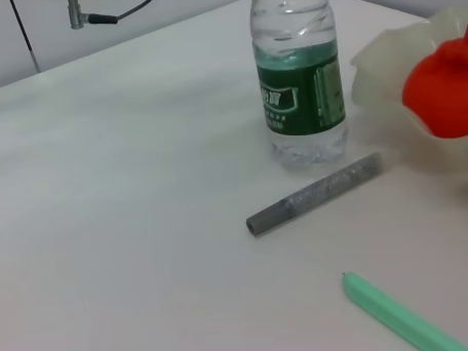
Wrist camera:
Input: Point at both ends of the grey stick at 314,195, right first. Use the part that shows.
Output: 383,160 and 248,229
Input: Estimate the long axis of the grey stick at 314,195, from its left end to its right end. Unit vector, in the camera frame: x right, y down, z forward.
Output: [0.84, -0.42, 0.35]
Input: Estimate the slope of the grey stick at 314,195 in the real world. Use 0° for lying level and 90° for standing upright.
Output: 1 deg
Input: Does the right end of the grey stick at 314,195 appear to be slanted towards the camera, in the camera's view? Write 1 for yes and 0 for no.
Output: 0
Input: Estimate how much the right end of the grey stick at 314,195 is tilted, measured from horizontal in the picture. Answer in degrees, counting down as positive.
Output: -27
